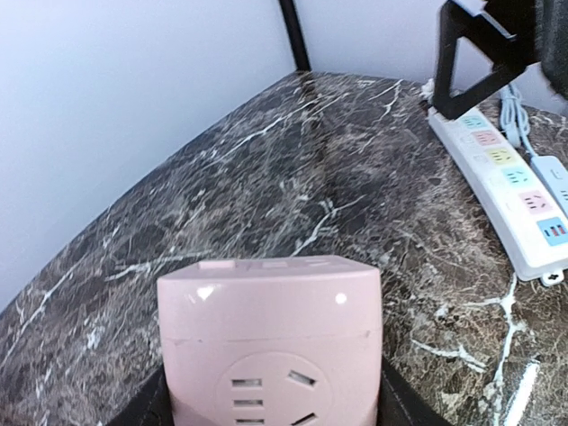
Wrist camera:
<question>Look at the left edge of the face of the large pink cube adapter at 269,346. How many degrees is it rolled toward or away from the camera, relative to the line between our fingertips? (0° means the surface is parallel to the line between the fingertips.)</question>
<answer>0°</answer>
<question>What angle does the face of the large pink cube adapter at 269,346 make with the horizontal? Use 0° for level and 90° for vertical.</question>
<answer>44°</answer>
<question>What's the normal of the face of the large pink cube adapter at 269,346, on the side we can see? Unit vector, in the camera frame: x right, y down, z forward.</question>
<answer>(0.01, -0.07, -1.00)</answer>
